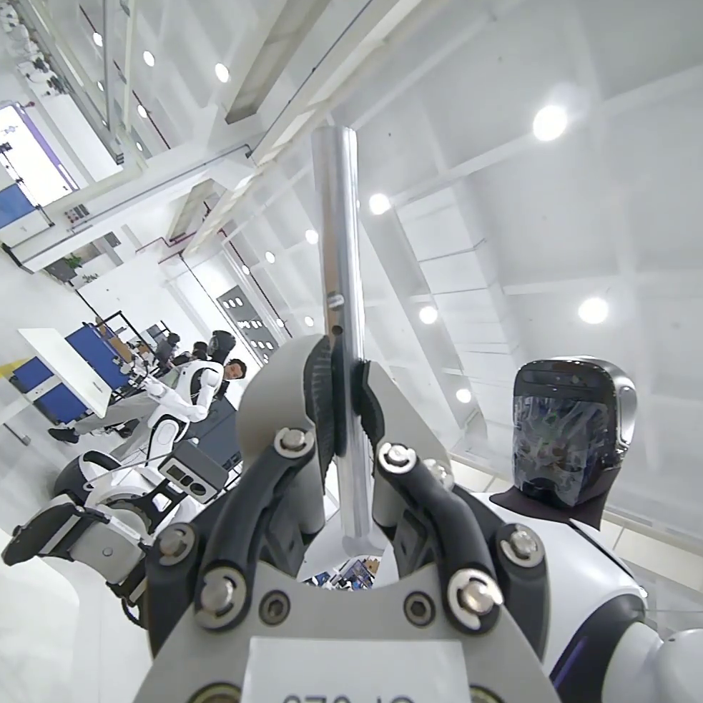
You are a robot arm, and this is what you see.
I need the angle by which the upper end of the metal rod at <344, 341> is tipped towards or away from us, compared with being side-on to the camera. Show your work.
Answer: Ends: upper <333, 126>; lower <355, 538>
Axis, lower to upper (right, down, forward): x=-0.05, y=-0.99, z=-0.14
Result: 9 degrees towards
